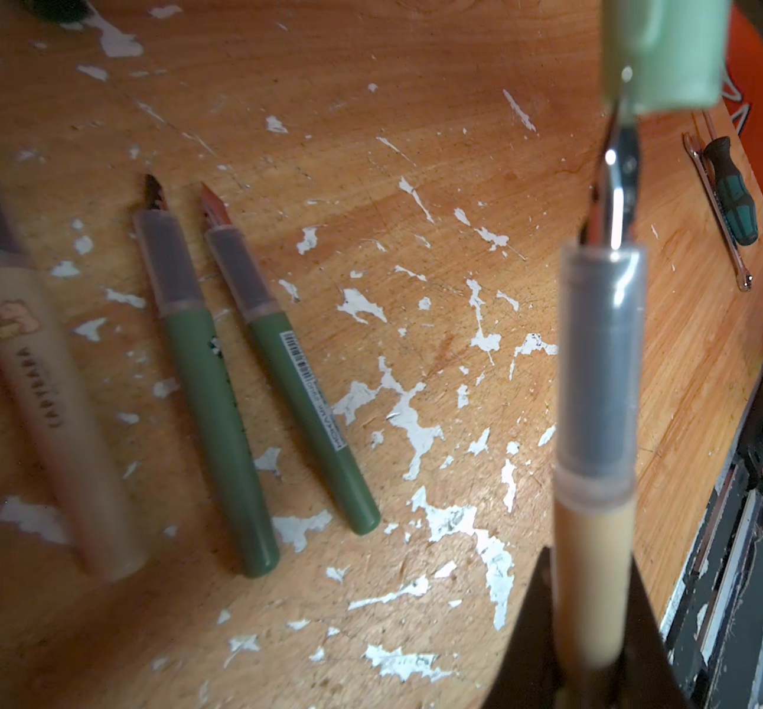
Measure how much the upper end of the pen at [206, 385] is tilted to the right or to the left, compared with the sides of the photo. 17 degrees to the left.
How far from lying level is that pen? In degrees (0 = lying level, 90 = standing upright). 1 degree.
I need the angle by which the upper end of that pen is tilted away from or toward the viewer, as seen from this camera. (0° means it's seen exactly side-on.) 8 degrees away from the viewer.
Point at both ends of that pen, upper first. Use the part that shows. [140, 175] and [265, 574]
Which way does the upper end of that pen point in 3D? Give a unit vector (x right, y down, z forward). [-0.29, -0.95, 0.09]
